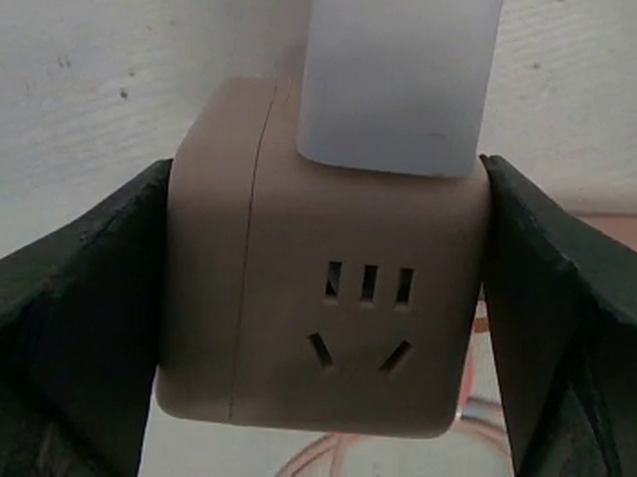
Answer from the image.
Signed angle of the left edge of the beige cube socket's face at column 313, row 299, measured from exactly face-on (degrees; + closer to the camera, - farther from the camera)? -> -4
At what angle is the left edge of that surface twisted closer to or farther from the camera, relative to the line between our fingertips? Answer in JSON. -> {"direction": "none", "degrees": 0}
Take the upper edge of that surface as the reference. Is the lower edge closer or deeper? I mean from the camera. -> deeper
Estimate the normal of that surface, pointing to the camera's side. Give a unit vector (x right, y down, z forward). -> (-0.05, 0.42, -0.91)
